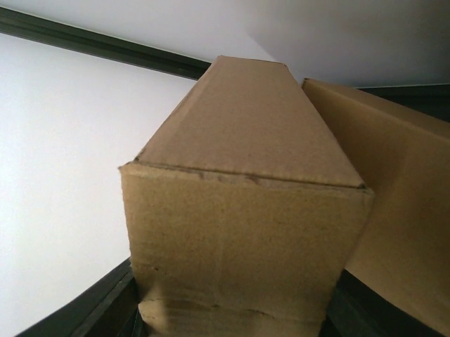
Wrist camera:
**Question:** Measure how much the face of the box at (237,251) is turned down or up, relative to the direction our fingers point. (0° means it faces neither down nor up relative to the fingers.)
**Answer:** 2° down

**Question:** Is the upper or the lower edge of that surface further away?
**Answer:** lower

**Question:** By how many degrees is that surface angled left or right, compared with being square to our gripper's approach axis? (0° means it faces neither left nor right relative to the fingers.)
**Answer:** 4° left

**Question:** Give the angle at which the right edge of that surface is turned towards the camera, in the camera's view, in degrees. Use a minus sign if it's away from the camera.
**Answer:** 3

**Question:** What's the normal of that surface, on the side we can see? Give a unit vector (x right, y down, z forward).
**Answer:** [-0.08, 0.45, -0.89]

